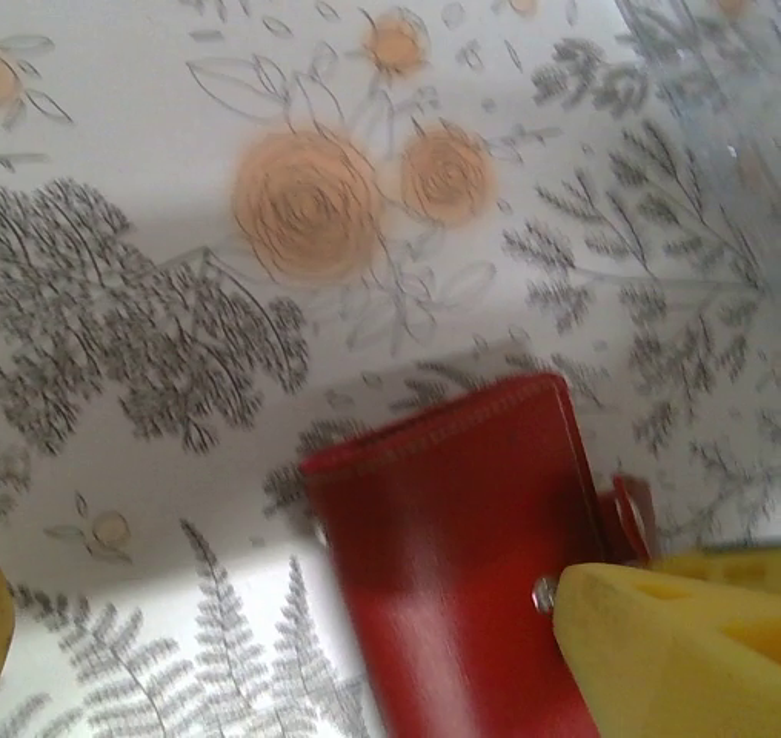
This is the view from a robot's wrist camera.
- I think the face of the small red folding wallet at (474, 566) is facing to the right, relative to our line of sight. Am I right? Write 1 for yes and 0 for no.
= 1
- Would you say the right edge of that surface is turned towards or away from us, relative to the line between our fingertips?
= Away.
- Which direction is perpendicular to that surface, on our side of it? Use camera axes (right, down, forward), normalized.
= x=0.44, y=-0.05, z=-0.90
